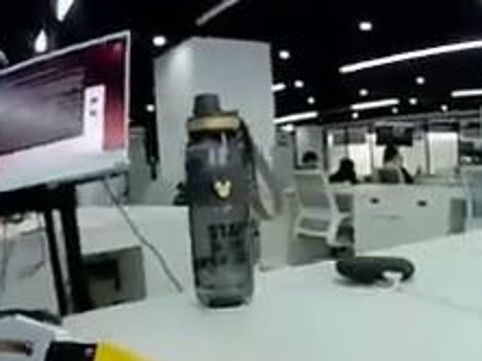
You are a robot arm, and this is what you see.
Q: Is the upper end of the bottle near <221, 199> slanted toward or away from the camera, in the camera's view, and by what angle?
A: 1 deg away
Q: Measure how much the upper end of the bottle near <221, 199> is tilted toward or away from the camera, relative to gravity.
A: 3 deg away
